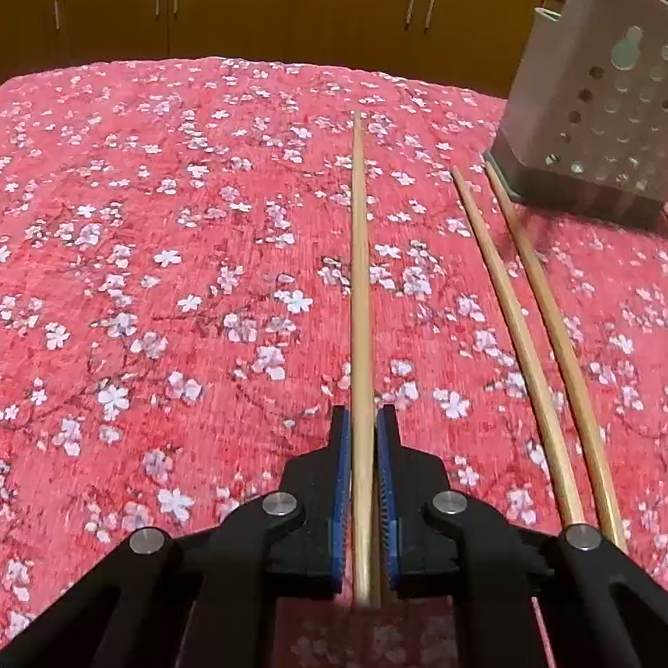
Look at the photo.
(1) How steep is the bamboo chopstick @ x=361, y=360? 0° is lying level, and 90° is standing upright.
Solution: 2 degrees
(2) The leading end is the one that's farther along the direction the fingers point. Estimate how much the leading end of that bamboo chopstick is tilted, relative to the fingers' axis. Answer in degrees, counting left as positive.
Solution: 1
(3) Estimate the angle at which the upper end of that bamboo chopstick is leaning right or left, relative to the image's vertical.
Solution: 1 degree left
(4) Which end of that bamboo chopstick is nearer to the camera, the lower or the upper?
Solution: The lower end
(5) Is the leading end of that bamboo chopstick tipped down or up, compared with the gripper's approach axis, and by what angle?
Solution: 33 degrees up
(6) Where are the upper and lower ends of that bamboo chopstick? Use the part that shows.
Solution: x=357, y=111 and x=367, y=607
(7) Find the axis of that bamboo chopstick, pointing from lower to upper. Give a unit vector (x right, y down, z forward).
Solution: (0.02, -0.78, 0.62)
